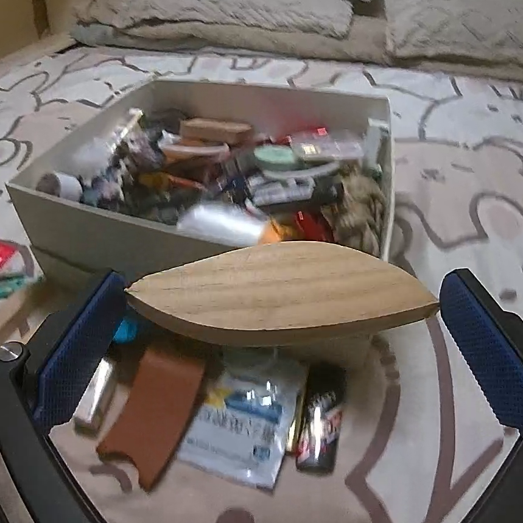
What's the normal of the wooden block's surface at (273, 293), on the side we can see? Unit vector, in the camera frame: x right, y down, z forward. x=0.00, y=-0.62, z=-0.78
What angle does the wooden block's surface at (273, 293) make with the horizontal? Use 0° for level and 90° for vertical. 5°
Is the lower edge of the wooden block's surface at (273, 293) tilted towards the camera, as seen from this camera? yes
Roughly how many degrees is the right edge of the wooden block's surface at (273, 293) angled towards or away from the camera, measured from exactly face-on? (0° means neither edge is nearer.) away by 2°
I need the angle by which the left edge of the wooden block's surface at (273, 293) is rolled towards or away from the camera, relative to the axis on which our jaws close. towards by 3°
